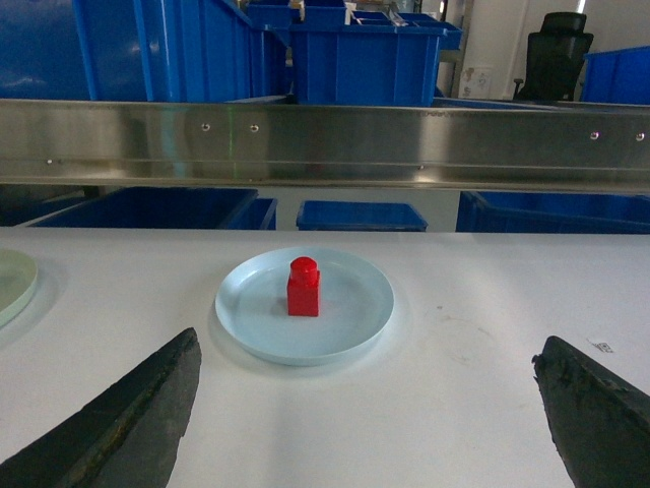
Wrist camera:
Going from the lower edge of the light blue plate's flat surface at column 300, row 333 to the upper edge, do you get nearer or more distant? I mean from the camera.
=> More distant.
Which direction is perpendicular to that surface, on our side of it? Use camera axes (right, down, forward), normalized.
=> x=0.03, y=-0.85, z=-0.52
